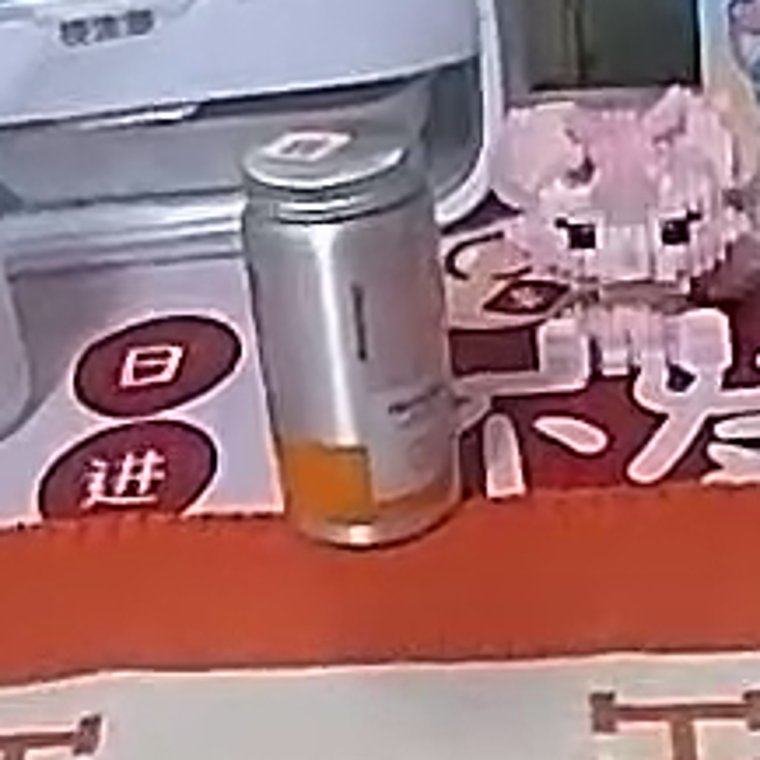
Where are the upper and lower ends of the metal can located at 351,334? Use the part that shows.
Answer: 322,123 and 380,545
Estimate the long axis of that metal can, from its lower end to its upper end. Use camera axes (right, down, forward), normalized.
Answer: [-0.12, -0.91, -0.40]
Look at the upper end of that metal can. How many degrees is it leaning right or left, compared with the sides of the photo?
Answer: left by 8°
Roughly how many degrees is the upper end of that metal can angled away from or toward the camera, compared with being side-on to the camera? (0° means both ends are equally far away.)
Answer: toward the camera by 23°
